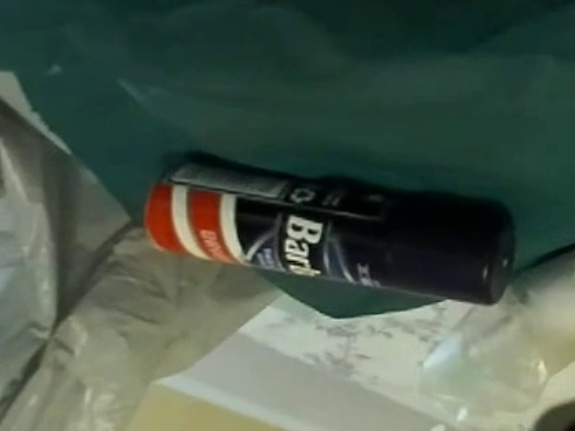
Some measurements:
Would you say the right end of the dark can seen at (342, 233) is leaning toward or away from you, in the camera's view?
toward
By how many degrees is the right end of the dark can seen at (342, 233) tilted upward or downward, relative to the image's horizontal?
10 degrees down
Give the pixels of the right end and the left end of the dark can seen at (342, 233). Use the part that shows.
(512, 263) and (147, 199)
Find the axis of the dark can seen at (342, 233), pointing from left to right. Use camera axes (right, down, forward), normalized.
[0.92, 0.18, -0.35]
